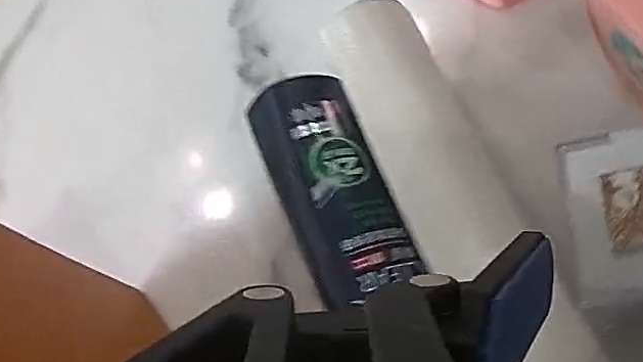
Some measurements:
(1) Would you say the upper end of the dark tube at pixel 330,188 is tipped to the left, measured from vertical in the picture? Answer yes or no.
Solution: yes
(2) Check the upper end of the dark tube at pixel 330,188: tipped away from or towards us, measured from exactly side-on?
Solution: away
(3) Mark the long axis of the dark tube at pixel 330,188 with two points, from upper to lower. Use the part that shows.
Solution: 289,77 and 378,298
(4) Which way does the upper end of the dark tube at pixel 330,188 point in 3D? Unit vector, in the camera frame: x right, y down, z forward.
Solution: x=-0.31, y=-0.79, z=0.53
